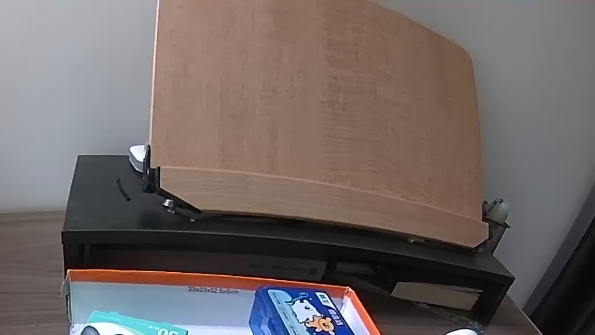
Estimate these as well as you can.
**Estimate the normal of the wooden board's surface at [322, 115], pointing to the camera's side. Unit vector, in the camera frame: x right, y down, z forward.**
[0.46, -0.17, -0.87]

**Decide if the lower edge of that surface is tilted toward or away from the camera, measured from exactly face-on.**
Toward

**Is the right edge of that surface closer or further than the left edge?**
Further

